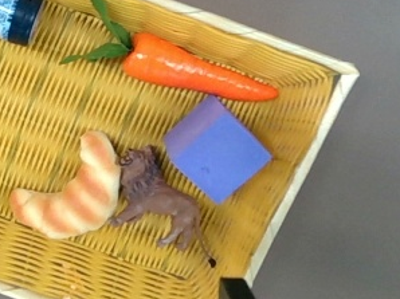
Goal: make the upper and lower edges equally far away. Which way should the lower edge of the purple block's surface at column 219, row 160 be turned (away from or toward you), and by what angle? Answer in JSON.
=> {"turn": "toward", "degrees": 17}
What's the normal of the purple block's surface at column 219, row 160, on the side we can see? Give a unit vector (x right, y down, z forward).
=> x=0.13, y=0.27, z=-0.95
